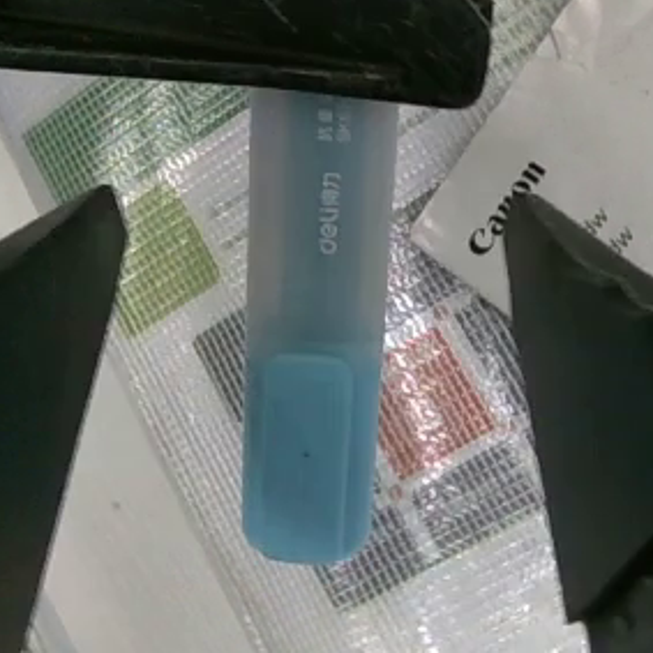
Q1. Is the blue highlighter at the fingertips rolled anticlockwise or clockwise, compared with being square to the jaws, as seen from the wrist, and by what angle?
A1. clockwise by 3°

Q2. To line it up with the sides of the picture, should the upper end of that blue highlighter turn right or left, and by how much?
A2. turn it left by 2°

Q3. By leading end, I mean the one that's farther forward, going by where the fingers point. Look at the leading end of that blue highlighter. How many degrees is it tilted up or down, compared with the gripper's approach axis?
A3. up by 50°

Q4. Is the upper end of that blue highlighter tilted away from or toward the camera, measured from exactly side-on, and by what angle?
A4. toward the camera by 25°

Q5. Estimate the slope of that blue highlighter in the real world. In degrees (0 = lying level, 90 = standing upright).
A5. 8°

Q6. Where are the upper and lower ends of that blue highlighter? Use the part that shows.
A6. (x=322, y=93) and (x=303, y=564)

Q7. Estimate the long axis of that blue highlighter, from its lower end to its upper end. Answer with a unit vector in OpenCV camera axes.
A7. (0.04, -0.91, -0.41)

